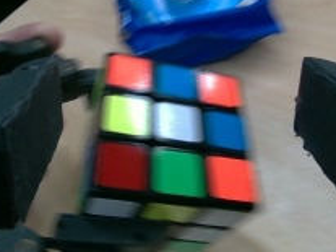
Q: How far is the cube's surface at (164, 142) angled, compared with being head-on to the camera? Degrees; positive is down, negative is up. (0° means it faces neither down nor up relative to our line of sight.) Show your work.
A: Normal (right, down, forward): x=0.25, y=-0.45, z=-0.86
Result: -25
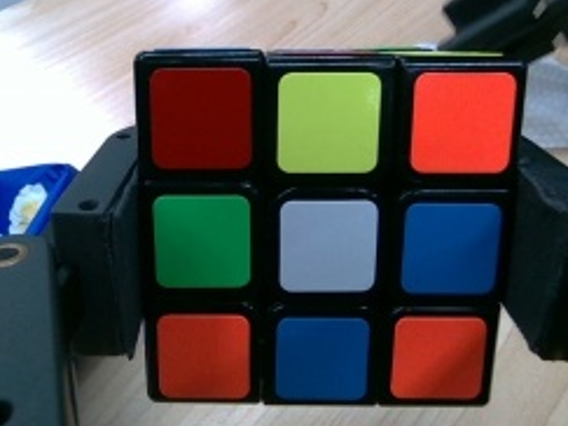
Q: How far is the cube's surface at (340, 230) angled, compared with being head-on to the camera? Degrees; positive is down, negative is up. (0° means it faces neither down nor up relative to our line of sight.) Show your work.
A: Normal (right, down, forward): x=0.02, y=0.25, z=-0.97
Result: 17
